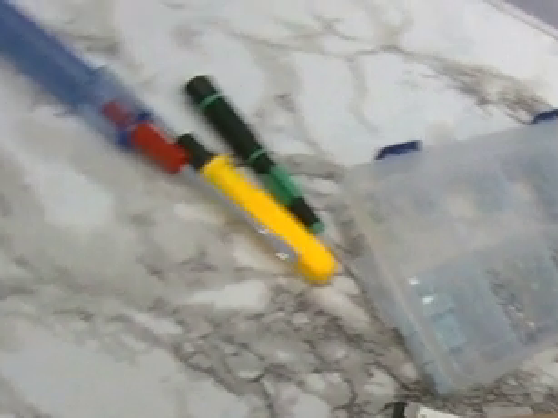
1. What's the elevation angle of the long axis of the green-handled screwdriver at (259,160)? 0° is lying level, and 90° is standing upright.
2°
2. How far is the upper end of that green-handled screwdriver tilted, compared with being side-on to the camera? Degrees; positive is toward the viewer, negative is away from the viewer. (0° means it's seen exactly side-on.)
-19
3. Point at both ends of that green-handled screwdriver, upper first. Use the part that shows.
(190,79) and (320,232)
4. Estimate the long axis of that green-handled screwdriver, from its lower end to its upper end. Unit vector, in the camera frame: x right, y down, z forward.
x=-0.61, y=-0.74, z=0.27
